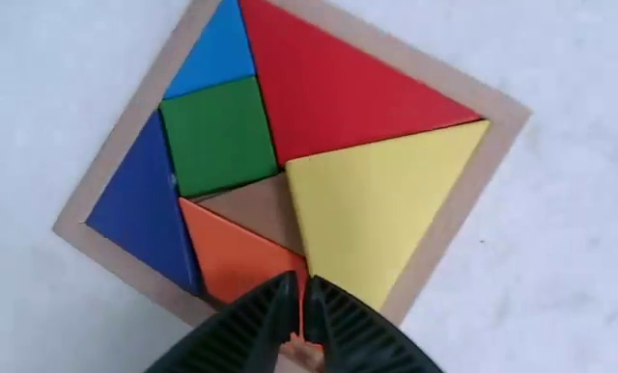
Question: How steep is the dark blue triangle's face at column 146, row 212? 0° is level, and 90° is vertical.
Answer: 3 deg.

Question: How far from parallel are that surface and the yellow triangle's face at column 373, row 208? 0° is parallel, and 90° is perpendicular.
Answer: 5 deg.

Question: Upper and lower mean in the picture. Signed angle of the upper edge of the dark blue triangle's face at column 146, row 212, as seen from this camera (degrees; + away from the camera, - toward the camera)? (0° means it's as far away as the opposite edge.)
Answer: 3

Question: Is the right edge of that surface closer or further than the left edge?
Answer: Closer.

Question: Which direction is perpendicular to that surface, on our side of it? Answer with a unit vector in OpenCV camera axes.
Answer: x=-0.16, y=-0.10, z=-0.98

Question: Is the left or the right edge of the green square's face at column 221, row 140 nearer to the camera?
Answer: The right edge.

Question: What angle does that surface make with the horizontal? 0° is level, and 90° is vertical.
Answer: 1 deg.

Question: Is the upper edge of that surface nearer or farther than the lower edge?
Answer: Farther.

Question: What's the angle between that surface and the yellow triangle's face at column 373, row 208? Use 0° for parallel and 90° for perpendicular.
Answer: 3 deg.

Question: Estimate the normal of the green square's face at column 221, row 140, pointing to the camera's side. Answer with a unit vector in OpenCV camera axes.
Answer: x=-0.12, y=-0.12, z=-0.99

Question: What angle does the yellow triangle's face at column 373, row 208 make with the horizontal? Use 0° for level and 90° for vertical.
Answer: 2 deg.

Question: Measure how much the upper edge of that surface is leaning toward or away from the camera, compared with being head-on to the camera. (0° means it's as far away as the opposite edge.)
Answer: Away from the camera by 4 deg.

